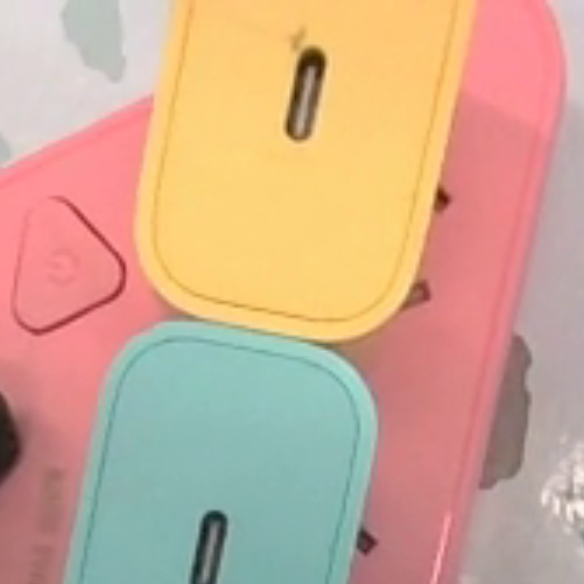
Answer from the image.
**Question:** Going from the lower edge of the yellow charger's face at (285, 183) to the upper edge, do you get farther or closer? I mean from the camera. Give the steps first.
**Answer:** Normal (right, down, forward): x=0.01, y=-0.20, z=-0.98
Result: Farther

